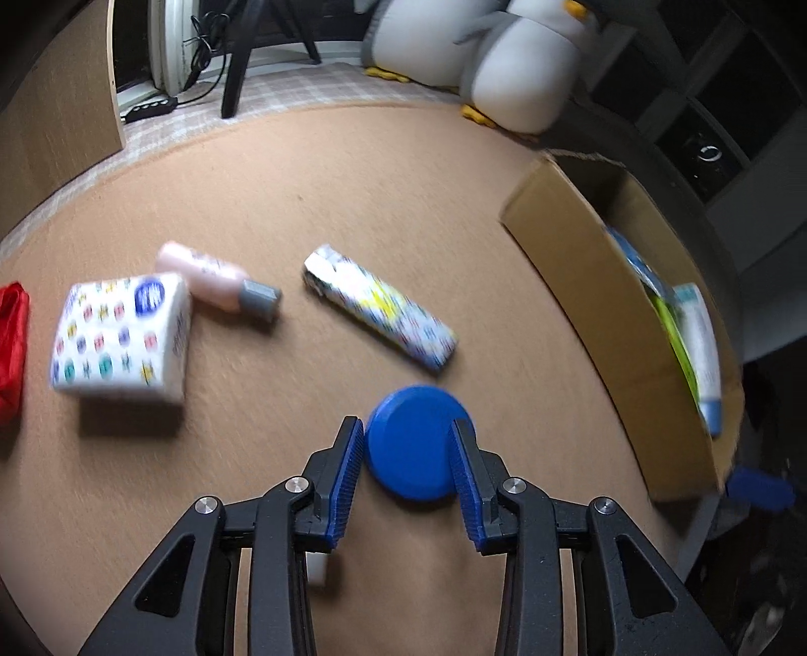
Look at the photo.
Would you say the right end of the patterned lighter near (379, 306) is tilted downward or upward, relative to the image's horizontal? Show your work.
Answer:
Ends: right (451, 357); left (307, 256)
Result: Down
